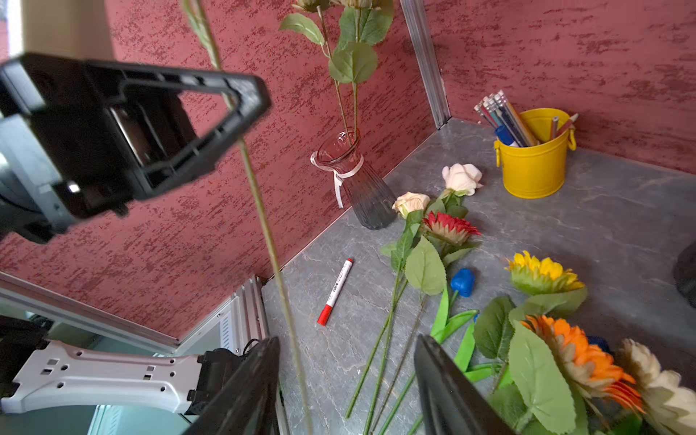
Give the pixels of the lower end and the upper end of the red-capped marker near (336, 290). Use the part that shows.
(320, 324) and (351, 258)
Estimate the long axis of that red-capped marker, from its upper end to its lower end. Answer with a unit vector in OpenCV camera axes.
[-0.43, 0.79, -0.44]
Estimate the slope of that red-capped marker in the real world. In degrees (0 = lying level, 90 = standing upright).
0 deg
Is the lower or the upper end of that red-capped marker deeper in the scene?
Upper
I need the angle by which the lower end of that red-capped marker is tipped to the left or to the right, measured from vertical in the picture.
Left by 24 deg
